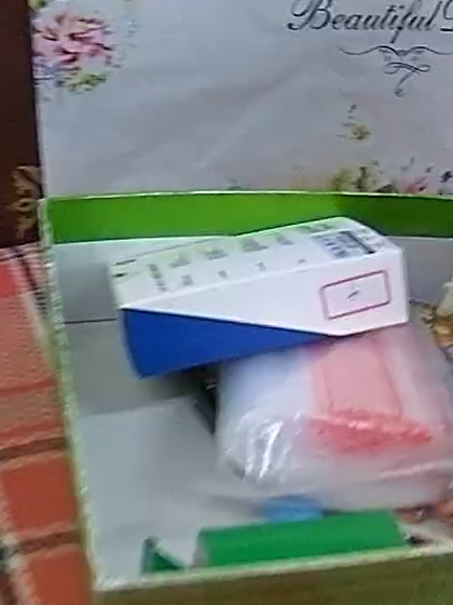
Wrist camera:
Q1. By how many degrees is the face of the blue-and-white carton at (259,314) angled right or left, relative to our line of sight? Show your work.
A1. Normal (right, down, forward): x=0.19, y=0.20, z=-0.96
Result: 14° right

